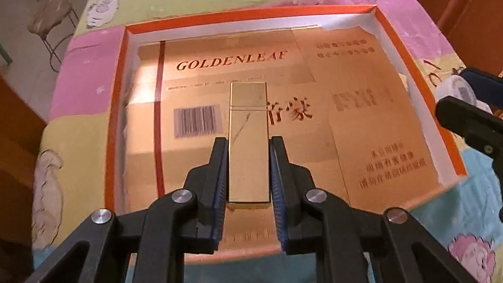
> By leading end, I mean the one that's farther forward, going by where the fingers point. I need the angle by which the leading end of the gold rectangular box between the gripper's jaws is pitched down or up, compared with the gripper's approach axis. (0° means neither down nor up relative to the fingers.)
44 degrees up.
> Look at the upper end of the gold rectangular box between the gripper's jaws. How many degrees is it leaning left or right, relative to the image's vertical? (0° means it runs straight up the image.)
1 degree left.
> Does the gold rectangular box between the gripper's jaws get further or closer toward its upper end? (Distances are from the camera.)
Further.
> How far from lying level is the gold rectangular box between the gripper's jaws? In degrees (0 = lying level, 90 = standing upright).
7 degrees.
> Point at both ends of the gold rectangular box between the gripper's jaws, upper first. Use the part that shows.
(248, 82) and (250, 205)
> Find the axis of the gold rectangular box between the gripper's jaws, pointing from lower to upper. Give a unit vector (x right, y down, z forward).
x=-0.02, y=-0.96, z=0.29
